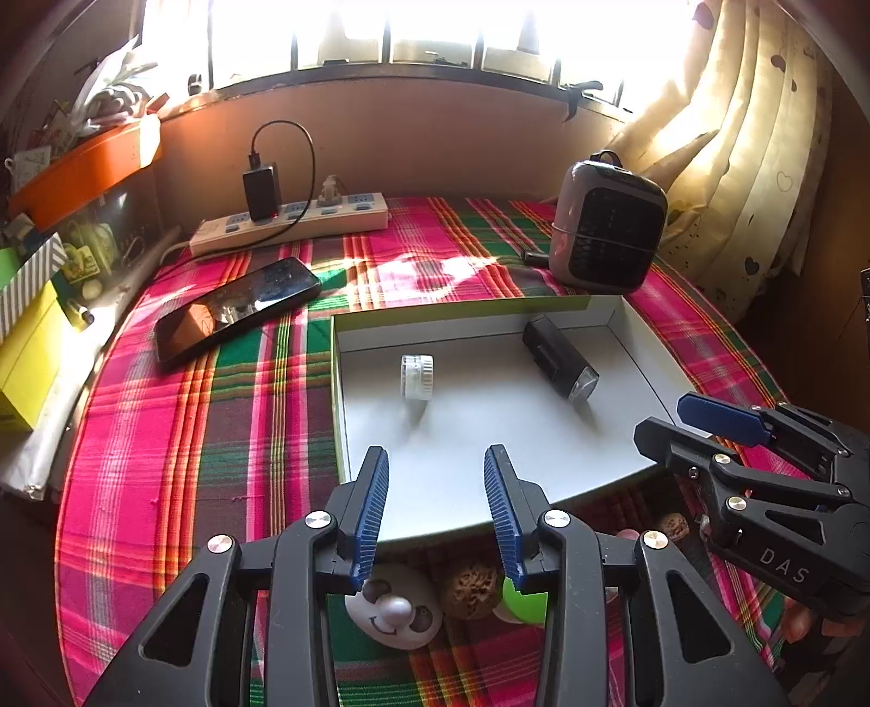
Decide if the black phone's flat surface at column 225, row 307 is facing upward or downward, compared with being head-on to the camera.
upward
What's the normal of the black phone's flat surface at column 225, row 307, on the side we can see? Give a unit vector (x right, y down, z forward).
x=0.07, y=-0.70, z=-0.71
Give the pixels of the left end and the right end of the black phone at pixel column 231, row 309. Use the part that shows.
column 150, row 355 and column 316, row 270
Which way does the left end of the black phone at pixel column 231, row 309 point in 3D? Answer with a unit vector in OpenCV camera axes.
x=-0.73, y=0.45, z=-0.51
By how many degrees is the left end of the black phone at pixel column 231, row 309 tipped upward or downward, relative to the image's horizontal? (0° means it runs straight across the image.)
27 deg downward
